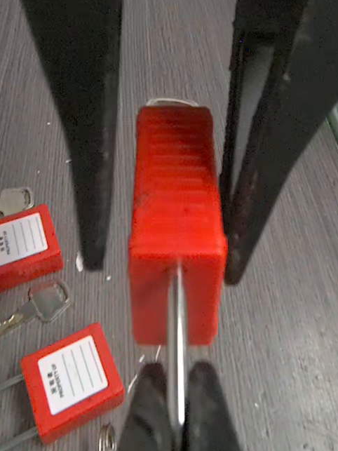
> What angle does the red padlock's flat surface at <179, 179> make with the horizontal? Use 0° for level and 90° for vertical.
6°
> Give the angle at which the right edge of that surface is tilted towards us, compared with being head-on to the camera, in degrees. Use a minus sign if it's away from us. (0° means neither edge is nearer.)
-4
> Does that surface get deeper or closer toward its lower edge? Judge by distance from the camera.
Closer
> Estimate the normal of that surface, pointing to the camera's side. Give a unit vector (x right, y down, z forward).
x=0.03, y=-0.61, z=-0.79
